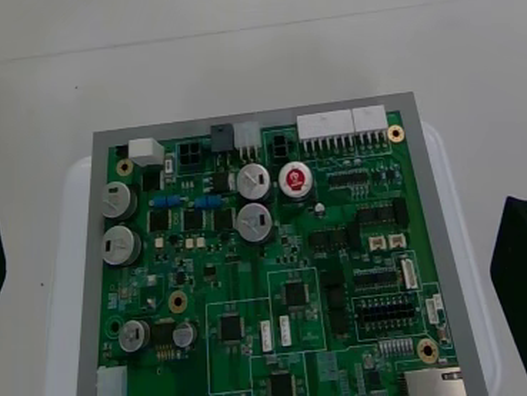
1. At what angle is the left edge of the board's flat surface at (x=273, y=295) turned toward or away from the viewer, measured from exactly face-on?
away from the viewer by 6 deg
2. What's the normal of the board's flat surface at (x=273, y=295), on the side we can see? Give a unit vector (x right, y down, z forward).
x=-0.11, y=-0.11, z=-0.99
